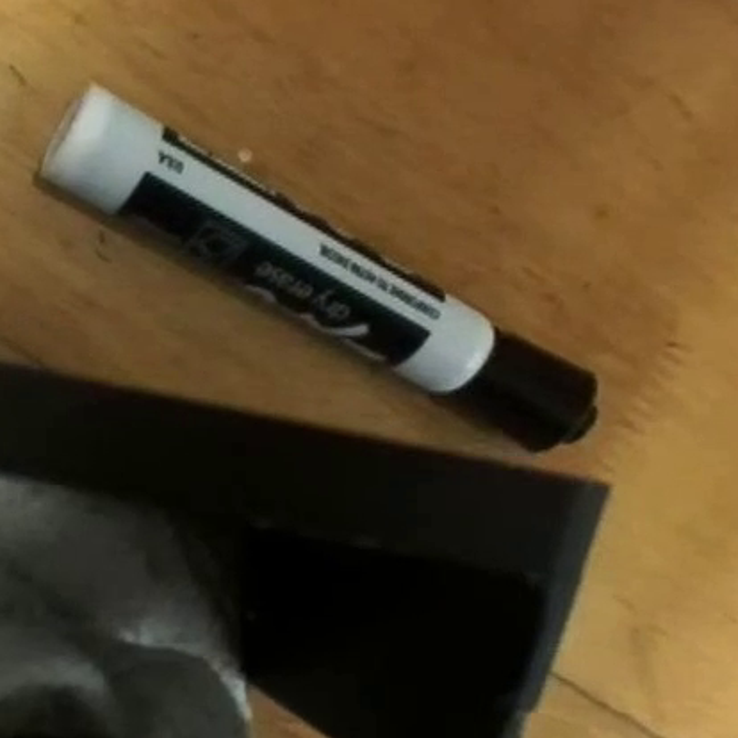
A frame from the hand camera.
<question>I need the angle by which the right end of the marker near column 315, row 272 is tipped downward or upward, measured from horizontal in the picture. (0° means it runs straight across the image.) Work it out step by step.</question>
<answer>Ends: right column 590, row 427; left column 58, row 127
Result: Down by 29°.</answer>
